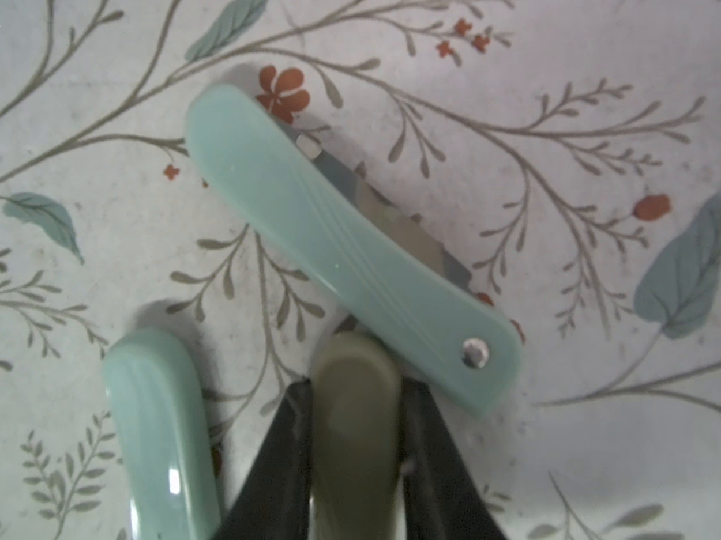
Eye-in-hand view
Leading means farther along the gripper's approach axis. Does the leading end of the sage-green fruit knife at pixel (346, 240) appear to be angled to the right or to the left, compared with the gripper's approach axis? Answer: To the left
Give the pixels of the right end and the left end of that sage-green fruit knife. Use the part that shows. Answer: (510, 385) and (192, 103)
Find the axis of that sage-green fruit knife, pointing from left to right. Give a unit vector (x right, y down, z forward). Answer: (0.77, 0.63, 0.04)
